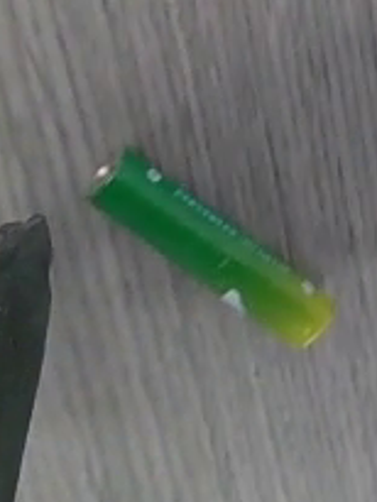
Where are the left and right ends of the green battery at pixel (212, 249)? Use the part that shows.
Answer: (100, 167) and (323, 331)
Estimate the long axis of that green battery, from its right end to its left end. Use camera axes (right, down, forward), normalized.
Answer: [-0.79, -0.58, -0.22]
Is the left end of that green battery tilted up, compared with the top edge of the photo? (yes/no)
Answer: Yes
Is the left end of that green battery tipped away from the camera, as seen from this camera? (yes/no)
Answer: No
